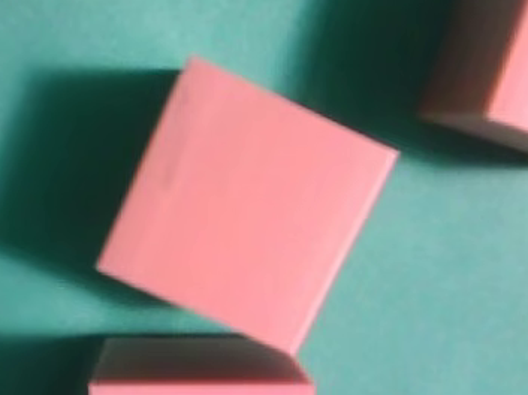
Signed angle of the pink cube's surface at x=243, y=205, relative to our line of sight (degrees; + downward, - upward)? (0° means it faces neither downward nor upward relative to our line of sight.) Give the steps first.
Normal (right, down, forward): (0.09, 0.09, -0.99)
Result: 6
